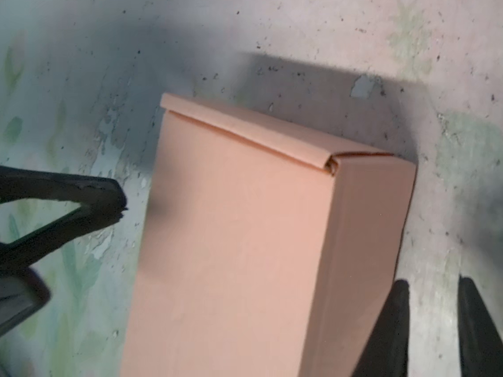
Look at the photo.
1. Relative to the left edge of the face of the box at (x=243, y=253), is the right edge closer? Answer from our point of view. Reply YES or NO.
YES
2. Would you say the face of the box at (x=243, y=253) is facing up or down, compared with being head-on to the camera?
Down
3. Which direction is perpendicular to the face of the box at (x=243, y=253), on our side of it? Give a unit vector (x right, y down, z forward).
(-0.80, 0.09, -0.59)
